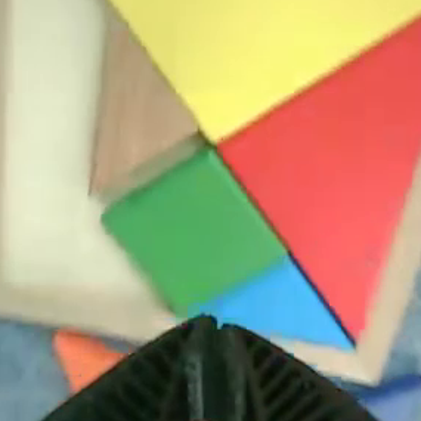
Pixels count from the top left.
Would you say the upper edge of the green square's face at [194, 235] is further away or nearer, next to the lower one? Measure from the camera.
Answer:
Nearer.
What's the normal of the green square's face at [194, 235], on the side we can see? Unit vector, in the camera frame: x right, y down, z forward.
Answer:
x=-0.09, y=0.42, z=-0.91
